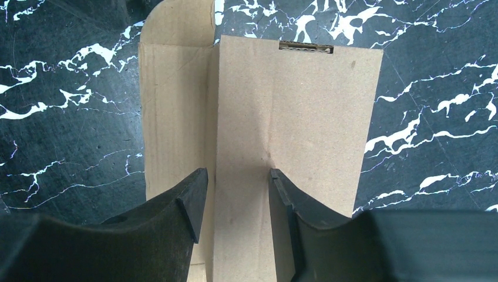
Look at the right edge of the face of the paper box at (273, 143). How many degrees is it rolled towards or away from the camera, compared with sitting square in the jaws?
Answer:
5° away
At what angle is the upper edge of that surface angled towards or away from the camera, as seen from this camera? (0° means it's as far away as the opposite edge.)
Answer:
15° towards
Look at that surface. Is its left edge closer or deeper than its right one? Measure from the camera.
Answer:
closer
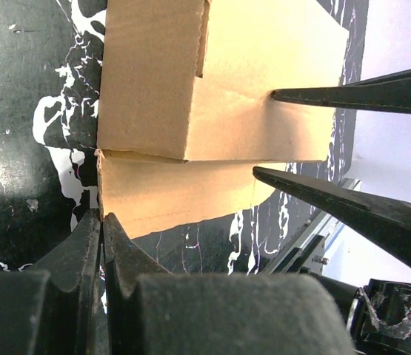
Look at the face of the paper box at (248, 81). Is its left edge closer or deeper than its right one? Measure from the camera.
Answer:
closer
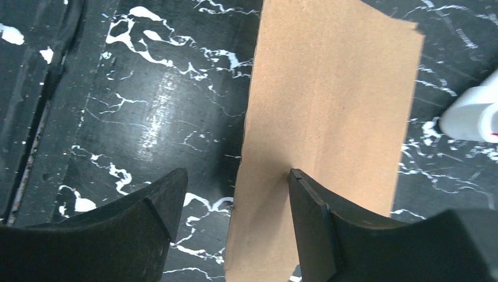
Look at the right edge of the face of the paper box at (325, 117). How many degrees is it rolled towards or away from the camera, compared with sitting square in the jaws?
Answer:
23° away
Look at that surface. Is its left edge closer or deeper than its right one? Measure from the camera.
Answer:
closer
